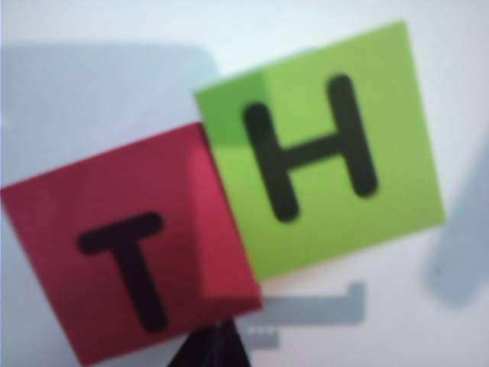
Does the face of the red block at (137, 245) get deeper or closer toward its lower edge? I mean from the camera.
Deeper
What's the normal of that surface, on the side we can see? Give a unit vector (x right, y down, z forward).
[0.02, 0.18, -0.98]
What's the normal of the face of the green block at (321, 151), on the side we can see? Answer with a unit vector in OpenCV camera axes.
[0.01, 0.17, -0.99]
